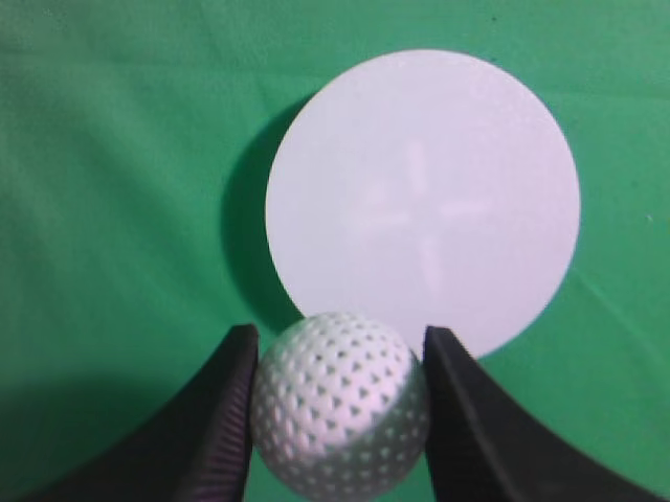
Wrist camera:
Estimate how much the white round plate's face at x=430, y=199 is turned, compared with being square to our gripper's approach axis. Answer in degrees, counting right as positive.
-1
